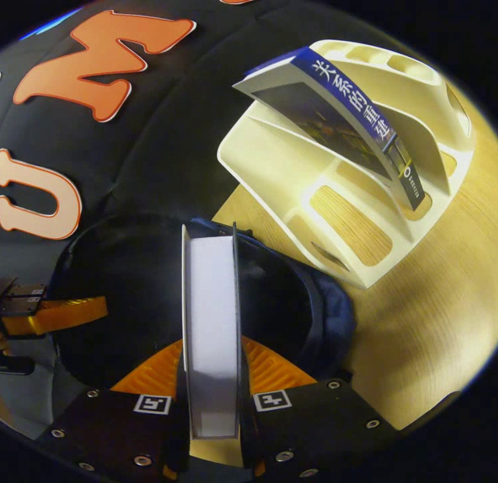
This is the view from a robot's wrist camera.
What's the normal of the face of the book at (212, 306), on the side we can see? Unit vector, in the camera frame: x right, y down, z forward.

[0.04, -0.37, -0.93]

